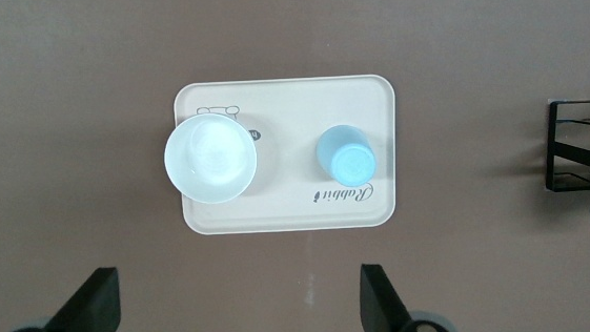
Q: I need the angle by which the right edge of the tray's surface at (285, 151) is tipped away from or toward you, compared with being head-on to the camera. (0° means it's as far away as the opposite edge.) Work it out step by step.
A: Normal (right, down, forward): [0.07, 0.25, -0.97]
Result: Away by 3 deg.
